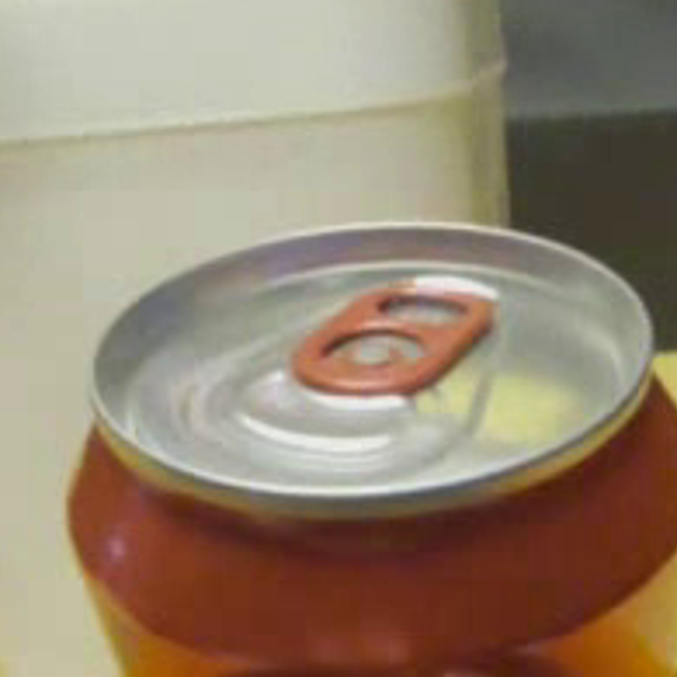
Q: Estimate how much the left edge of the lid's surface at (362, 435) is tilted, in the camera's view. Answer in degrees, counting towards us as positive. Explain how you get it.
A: Normal (right, down, forward): (-0.09, -0.81, -0.58)
Result: -7
